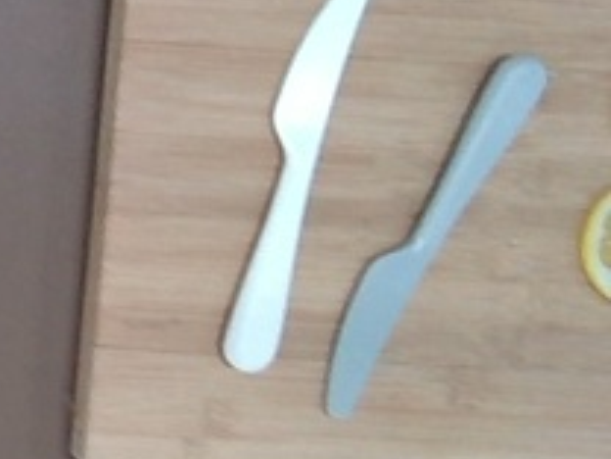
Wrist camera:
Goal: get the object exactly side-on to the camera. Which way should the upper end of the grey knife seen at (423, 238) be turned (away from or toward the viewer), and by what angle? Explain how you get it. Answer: Ends: upper (535, 57); lower (318, 408)
Axis, lower to upper (right, down, forward): x=0.48, y=-0.87, z=0.08
Result: turn it toward the viewer by 7°
